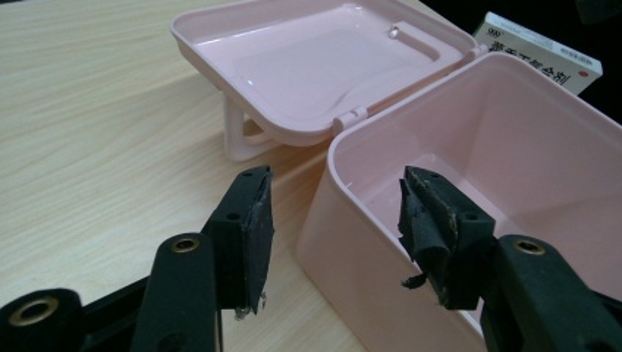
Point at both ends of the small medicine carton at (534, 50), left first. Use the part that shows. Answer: (480, 24) and (596, 79)
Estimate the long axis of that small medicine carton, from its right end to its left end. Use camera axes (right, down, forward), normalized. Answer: (-0.85, -0.51, 0.13)
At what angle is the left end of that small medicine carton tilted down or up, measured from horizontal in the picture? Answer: 26° up
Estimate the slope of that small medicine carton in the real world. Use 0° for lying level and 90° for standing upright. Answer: 0°
